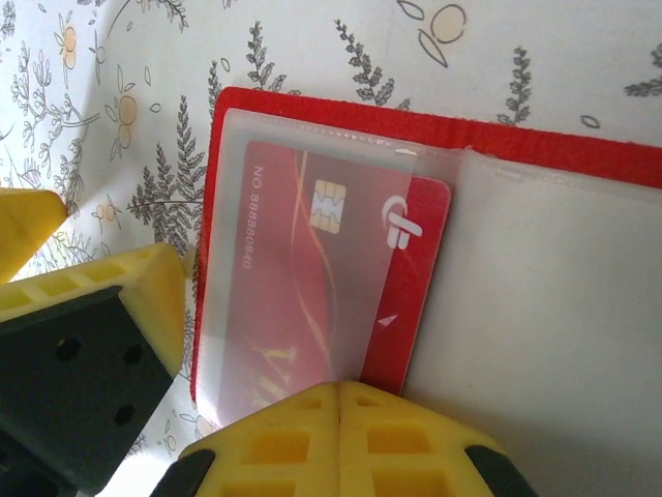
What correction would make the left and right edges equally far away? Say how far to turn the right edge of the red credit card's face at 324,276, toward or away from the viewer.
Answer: turn it 38 deg away from the viewer
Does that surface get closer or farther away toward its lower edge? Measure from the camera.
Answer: farther away
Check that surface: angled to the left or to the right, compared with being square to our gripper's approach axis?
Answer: left
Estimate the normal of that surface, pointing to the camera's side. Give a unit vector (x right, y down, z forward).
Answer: x=-0.59, y=0.11, z=-0.80
